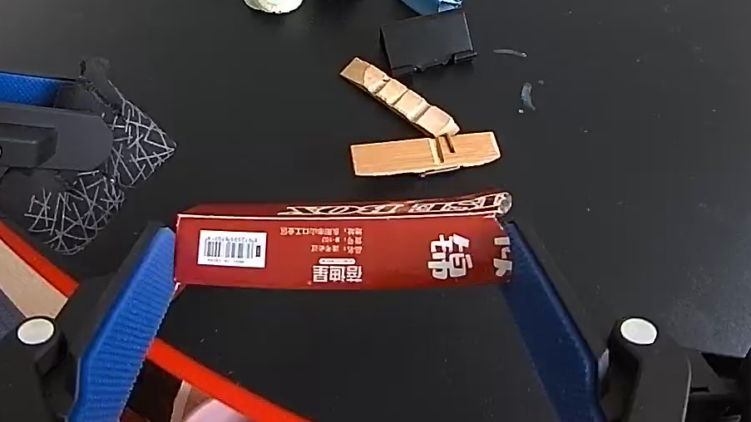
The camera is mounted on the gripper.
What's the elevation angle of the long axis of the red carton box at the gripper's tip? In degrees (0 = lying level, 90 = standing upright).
0°

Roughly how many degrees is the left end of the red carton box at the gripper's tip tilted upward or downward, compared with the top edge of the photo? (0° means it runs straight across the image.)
0°

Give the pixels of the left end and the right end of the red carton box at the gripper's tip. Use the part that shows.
x=172, y=245 and x=512, y=242

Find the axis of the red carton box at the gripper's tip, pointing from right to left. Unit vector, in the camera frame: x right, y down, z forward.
[-1.00, 0.02, 0.04]

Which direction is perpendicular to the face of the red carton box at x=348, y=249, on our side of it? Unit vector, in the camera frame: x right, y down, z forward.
[-0.05, -0.20, -0.98]

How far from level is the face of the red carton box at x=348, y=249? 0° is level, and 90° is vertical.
11°

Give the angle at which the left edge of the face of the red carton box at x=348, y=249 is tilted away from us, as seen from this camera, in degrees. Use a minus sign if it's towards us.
6

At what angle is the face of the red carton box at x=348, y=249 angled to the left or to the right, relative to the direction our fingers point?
9° left

